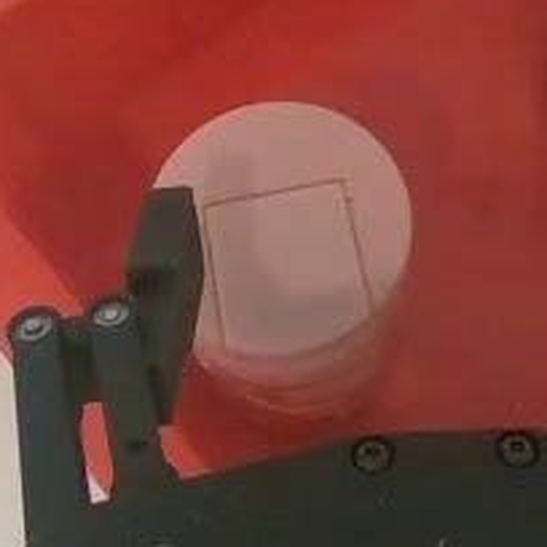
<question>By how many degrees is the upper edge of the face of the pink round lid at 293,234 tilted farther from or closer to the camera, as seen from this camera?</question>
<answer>18° farther</answer>
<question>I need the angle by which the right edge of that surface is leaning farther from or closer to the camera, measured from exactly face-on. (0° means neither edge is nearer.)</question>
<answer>4° closer</answer>
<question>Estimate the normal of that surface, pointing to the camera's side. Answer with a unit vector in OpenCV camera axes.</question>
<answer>[-0.08, -0.27, -0.96]</answer>
